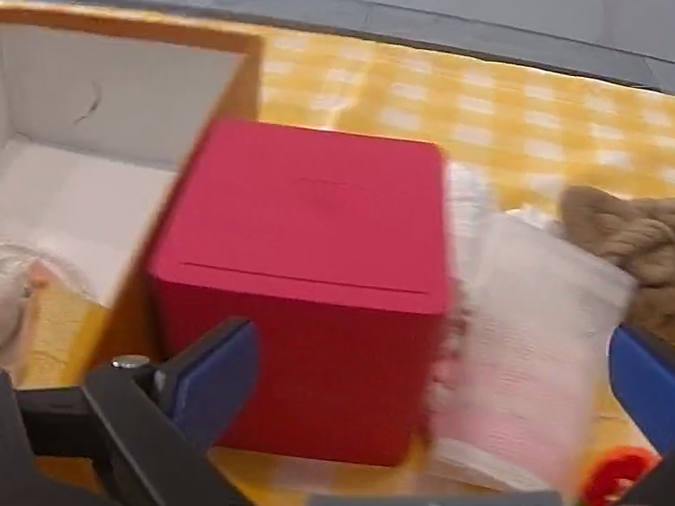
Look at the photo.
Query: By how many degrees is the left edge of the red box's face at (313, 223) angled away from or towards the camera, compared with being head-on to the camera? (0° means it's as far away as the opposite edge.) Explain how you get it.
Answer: Normal (right, down, forward): [0.08, -0.73, -0.68]
Result: 5° towards.
